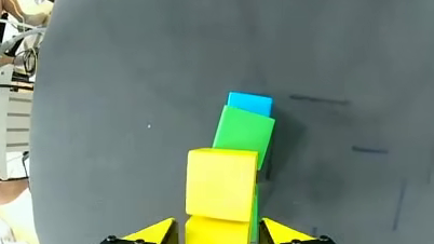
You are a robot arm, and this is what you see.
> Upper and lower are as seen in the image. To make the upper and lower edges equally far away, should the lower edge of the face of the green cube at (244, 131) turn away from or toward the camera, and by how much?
0°
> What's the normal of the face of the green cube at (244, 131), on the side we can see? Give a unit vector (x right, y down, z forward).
x=-0.23, y=-0.03, z=-0.97
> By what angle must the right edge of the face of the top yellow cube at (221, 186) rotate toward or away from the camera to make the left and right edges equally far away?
Turn it 12° away from the camera
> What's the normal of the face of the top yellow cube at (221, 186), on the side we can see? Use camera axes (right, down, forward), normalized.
x=-0.22, y=-0.06, z=-0.97
